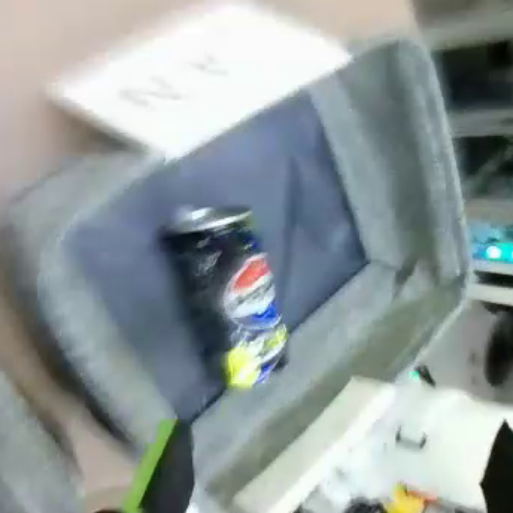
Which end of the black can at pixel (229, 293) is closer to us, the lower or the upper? Upper
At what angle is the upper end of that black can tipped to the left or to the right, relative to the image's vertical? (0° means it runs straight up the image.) 19 deg left
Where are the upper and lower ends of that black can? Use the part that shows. (199, 204) and (260, 382)
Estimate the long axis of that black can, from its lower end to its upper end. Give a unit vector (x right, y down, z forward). [-0.29, -0.92, -0.24]
